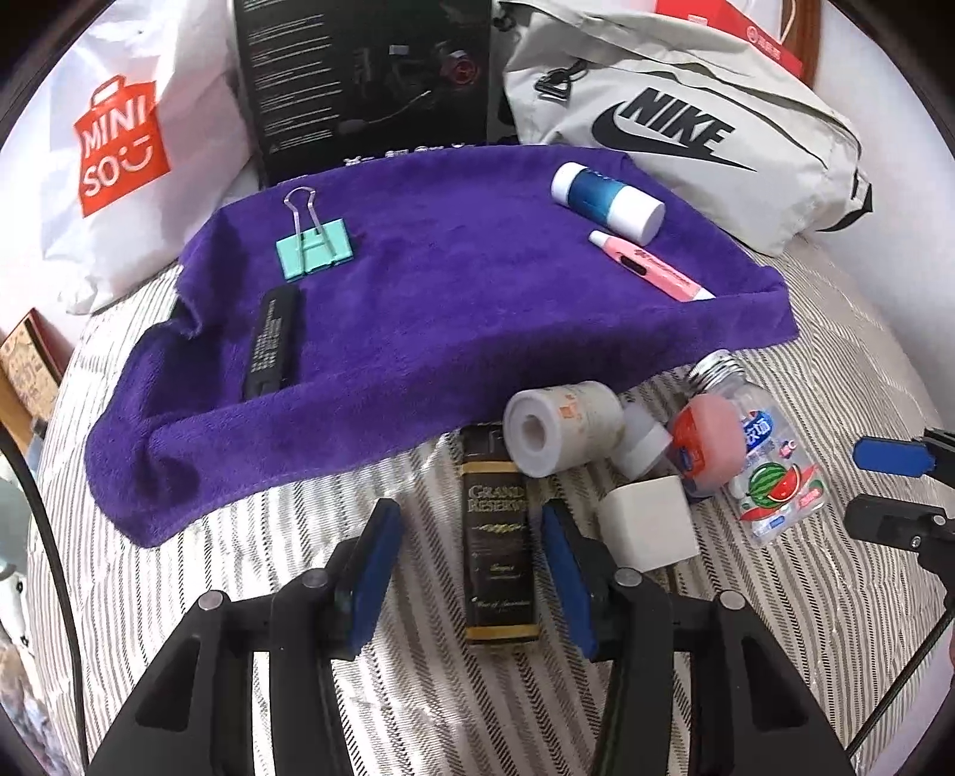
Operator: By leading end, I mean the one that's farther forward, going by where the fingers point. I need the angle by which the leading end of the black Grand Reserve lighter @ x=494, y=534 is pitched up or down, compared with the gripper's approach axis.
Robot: 45° up
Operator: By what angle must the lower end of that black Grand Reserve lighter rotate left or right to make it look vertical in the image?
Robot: Turn it 4° left
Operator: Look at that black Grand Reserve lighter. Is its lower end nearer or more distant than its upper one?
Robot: Nearer
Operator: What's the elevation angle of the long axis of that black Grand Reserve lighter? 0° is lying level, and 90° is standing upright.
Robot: 0°
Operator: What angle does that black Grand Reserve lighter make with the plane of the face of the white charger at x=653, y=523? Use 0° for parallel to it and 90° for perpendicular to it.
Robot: 1°
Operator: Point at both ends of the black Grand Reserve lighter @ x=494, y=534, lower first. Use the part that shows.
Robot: x=502, y=643 and x=486, y=424
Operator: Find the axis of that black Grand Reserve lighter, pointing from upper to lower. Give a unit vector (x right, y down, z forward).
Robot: [0.06, 0.83, -0.55]
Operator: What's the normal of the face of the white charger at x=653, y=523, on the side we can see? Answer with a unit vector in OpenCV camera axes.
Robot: [-0.01, -0.57, -0.82]
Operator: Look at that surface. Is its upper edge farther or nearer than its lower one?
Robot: Farther
